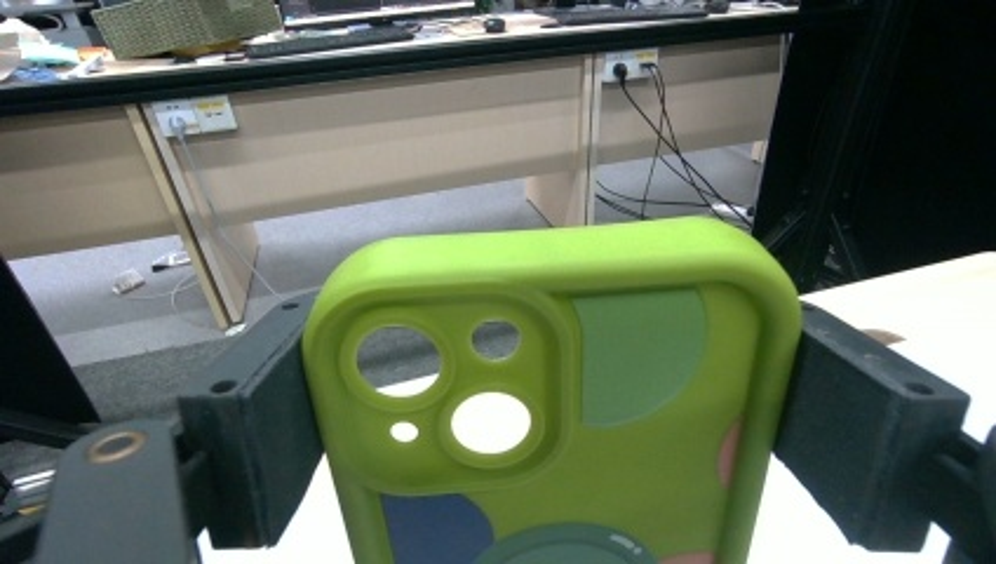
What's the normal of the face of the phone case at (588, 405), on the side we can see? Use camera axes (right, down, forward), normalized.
x=0.01, y=0.31, z=-0.95
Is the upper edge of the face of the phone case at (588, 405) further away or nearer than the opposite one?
Nearer.
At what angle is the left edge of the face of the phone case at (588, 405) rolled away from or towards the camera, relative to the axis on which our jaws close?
0°.
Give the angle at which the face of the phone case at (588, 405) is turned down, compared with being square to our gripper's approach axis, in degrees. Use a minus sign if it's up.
1
